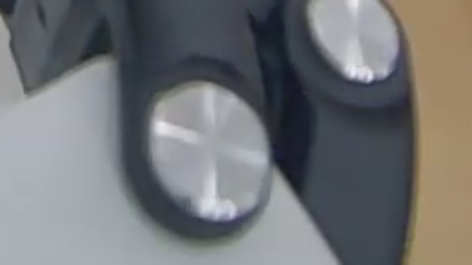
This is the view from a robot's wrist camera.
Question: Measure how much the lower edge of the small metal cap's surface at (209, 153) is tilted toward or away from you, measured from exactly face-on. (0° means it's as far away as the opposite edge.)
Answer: Toward by 24 degrees.

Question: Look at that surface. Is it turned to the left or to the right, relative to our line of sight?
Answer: Right.

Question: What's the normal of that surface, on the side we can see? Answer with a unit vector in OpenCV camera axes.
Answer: (0.30, -0.41, -0.86)

